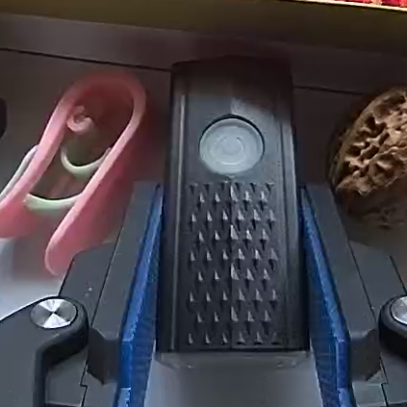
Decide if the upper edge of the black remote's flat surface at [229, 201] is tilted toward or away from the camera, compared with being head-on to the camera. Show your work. Normal (right, down, forward): (-0.15, -0.35, -0.93)
Result: away from the camera
